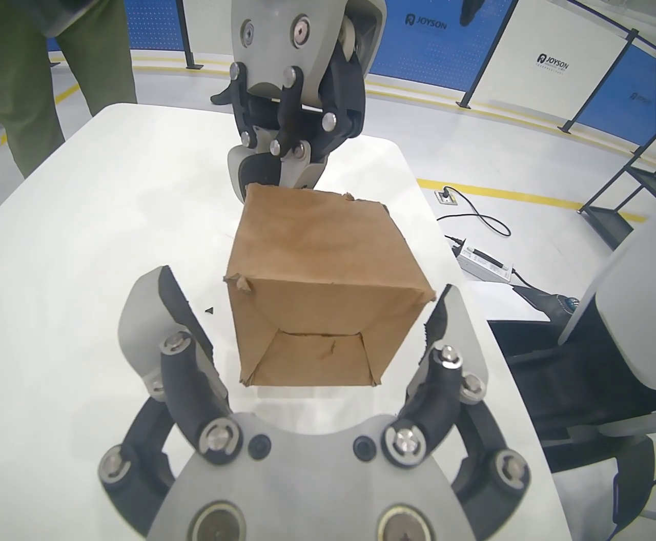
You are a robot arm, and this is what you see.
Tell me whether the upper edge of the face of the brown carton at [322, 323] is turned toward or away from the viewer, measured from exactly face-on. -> Toward.
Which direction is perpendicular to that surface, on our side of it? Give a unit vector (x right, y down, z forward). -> x=0.08, y=0.65, z=-0.76
